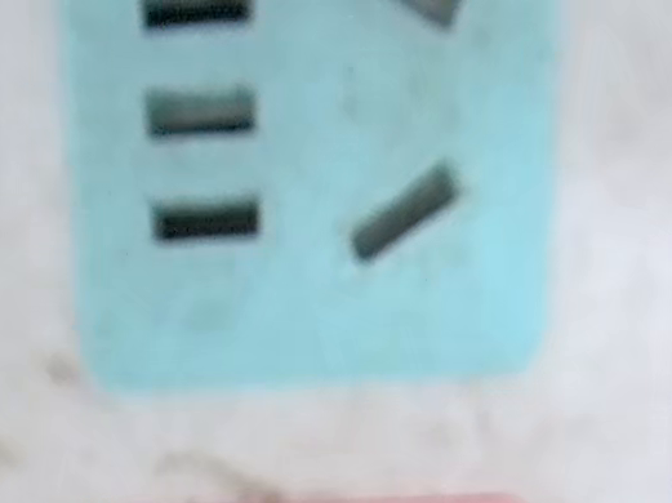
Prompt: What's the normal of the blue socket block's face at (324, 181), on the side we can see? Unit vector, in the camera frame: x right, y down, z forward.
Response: x=0.08, y=-0.28, z=-0.96

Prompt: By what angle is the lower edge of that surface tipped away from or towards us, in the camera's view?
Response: 20° towards us

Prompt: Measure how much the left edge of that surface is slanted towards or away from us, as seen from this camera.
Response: 4° towards us

